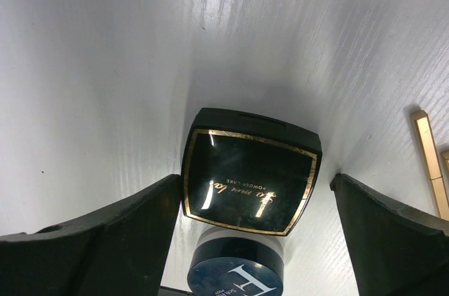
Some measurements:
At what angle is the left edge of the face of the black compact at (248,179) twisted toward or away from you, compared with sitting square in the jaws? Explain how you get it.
Normal (right, down, forward): (-0.17, 0.52, -0.84)
Line between the fingertips: (0.99, 0.00, -0.13)
Result: Away from me by 3 degrees
